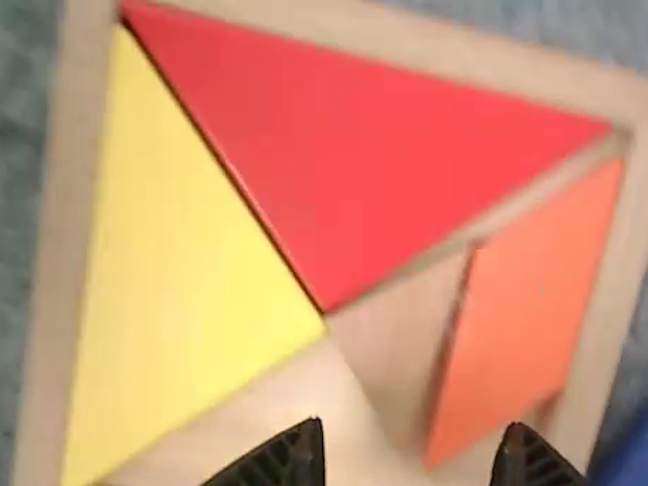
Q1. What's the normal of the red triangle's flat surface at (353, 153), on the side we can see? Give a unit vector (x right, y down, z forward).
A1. x=0.00, y=0.04, z=-1.00

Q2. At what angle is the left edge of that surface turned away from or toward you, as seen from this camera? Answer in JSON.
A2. {"direction": "toward", "degrees": 2}

